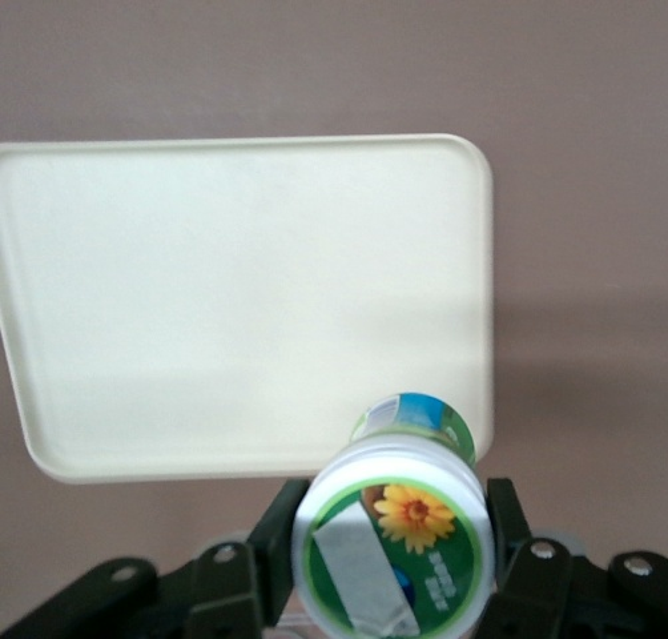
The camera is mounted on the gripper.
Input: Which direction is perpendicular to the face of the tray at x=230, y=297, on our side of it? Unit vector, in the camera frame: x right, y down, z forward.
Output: [-0.15, 0.23, -0.96]
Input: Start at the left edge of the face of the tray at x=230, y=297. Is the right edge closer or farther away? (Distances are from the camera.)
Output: Closer
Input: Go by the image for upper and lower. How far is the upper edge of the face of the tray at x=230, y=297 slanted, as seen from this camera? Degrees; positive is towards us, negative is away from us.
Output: 12
